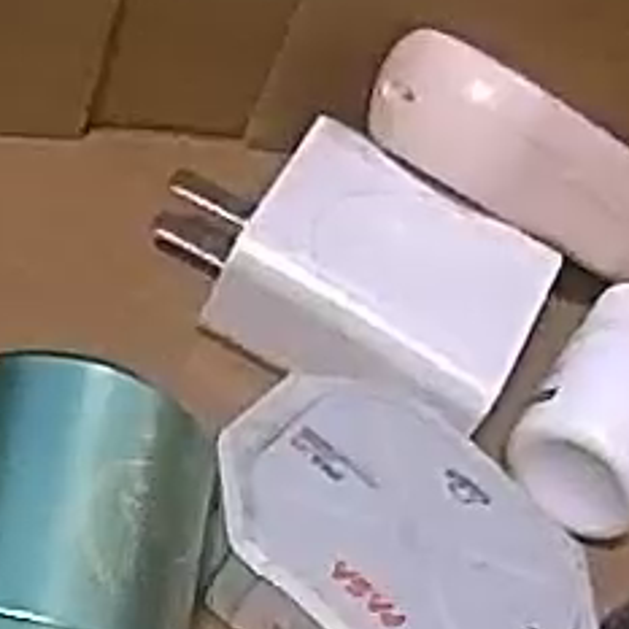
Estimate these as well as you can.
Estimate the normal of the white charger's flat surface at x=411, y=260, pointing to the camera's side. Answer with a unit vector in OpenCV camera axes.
[0.31, -0.61, -0.73]

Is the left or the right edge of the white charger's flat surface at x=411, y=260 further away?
the right edge

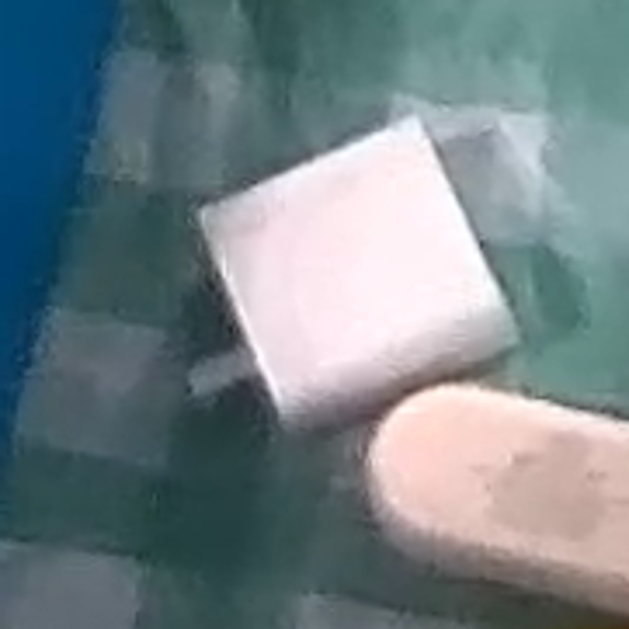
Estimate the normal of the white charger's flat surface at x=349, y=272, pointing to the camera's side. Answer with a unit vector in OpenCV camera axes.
[-0.18, -0.26, -0.95]

